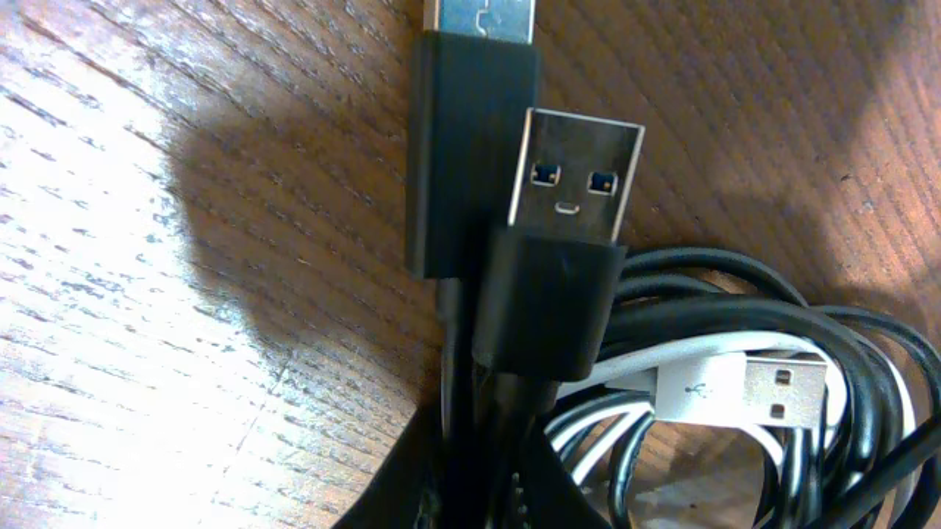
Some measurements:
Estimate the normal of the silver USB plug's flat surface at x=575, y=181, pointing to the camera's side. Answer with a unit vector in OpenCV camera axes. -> x=0.02, y=0.26, z=-0.96
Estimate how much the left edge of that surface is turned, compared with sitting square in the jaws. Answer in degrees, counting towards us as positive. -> 2
